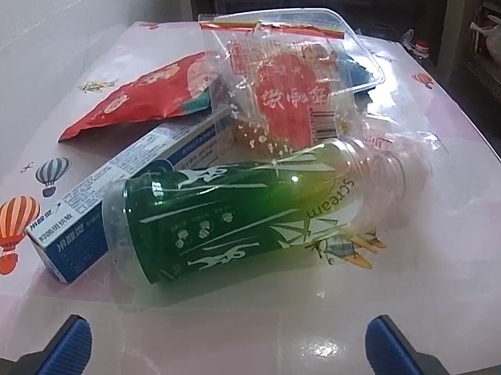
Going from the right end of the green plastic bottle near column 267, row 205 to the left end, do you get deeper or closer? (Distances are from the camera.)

closer

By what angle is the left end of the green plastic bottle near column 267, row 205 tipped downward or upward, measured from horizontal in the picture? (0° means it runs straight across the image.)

13 deg downward

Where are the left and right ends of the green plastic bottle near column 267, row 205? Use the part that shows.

column 107, row 242 and column 426, row 170

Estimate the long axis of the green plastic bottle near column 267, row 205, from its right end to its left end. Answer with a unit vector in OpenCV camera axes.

(-0.95, 0.21, -0.23)

